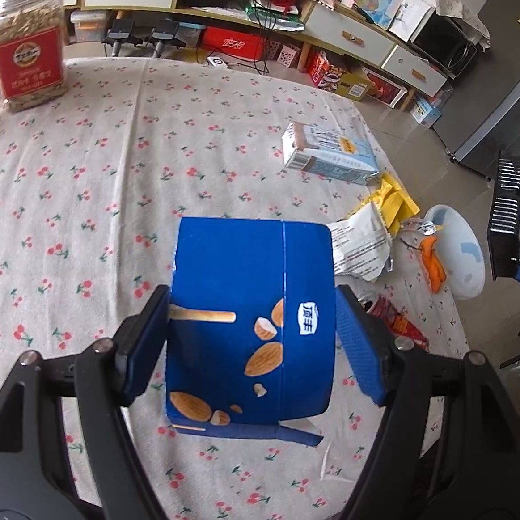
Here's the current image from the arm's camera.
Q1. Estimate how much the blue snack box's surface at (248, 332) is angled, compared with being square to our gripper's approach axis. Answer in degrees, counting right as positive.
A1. 2

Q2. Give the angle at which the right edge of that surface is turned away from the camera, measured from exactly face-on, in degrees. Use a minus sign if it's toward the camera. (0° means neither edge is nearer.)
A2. 1

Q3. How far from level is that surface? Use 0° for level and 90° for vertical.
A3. 19 degrees.

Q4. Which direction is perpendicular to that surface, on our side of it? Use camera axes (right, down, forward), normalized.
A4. [0.06, -0.28, -0.96]

